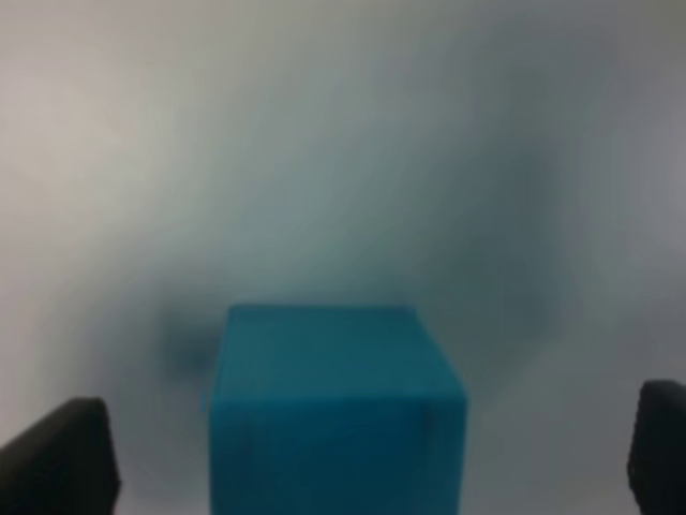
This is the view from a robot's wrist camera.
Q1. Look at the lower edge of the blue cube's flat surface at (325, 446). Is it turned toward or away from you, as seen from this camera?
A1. away from me

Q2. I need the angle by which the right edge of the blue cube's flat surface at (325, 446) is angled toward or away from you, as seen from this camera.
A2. away from me by 7°

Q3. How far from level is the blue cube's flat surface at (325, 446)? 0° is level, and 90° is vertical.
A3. 1°

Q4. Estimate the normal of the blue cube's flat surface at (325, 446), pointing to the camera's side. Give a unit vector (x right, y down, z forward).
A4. [0.14, 0.21, -0.97]

